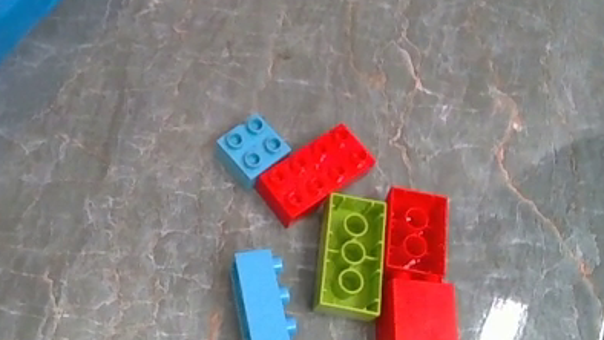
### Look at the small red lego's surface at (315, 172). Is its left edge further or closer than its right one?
closer

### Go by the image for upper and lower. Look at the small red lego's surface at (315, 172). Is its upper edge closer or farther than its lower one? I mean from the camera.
farther

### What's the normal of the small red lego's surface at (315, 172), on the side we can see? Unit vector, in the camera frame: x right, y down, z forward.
x=0.18, y=-0.40, z=-0.90

